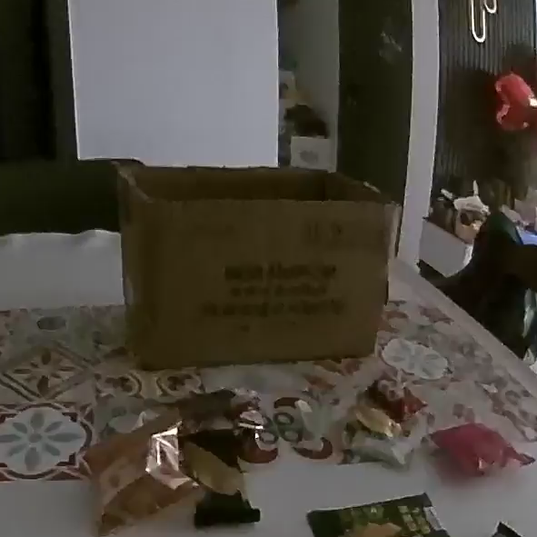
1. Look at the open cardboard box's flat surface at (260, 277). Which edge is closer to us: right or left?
Left
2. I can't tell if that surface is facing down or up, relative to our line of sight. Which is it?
Down
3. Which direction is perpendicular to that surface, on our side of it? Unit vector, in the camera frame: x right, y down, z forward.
(0.33, 0.38, -0.87)
